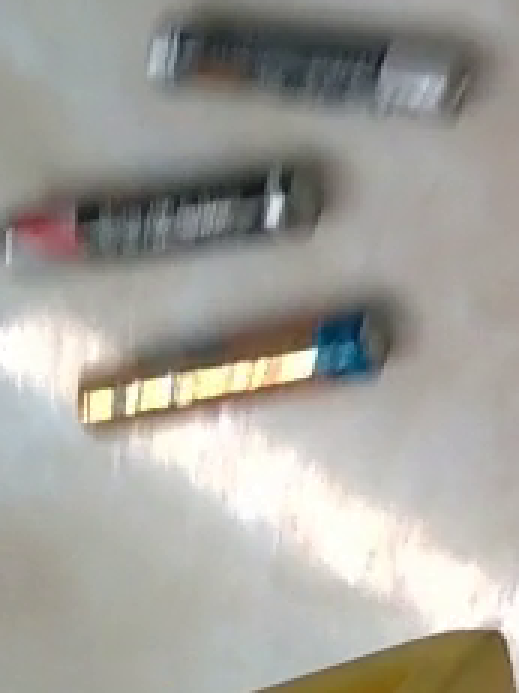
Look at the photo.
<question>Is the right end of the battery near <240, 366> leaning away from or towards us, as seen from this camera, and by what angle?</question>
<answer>Towards by 34 degrees</answer>
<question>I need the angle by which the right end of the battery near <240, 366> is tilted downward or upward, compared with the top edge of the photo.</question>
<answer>Up by 12 degrees</answer>
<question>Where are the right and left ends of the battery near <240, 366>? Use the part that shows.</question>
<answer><389, 333> and <75, 403></answer>
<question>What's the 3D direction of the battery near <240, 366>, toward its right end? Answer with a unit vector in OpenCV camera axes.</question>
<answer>x=0.82, y=-0.19, z=-0.54</answer>
